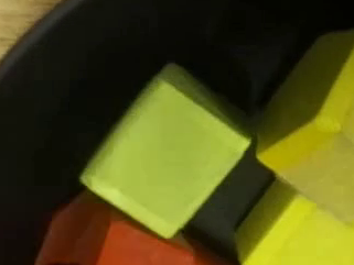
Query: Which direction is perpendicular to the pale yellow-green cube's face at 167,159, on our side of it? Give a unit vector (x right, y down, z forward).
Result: x=0.06, y=0.31, z=-0.95
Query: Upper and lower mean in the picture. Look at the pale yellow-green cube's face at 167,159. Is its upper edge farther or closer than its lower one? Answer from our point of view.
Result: Closer.
